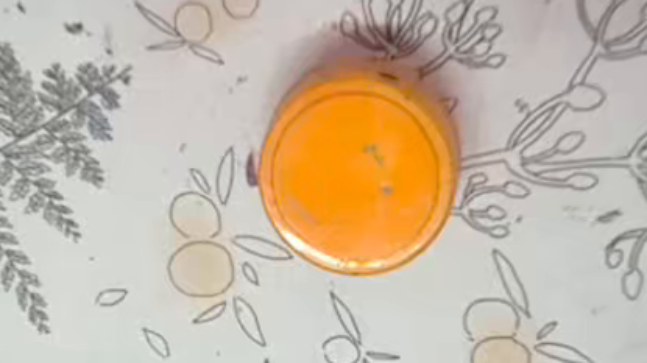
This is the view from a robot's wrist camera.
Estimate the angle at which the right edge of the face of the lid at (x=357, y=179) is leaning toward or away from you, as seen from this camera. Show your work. Normal (right, down, forward): [-0.06, 0.25, -0.97]
Result: 2 deg toward
